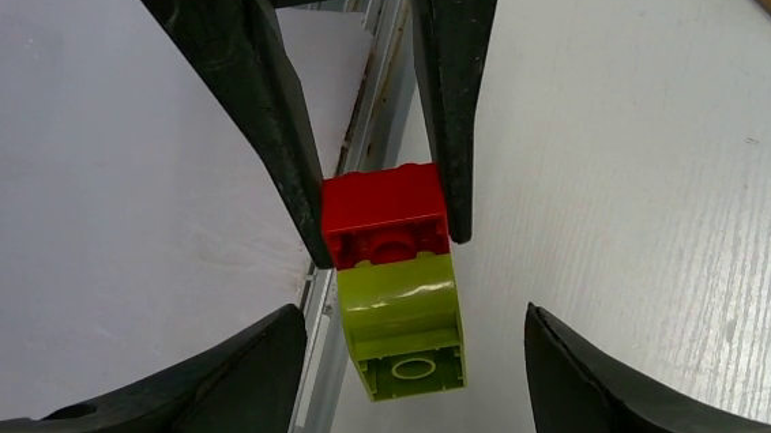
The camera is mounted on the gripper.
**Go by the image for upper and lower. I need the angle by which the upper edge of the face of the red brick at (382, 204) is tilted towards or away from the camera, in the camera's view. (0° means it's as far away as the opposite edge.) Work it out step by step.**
Normal (right, down, forward): (-0.16, -0.63, -0.76)
Result: 41° away from the camera

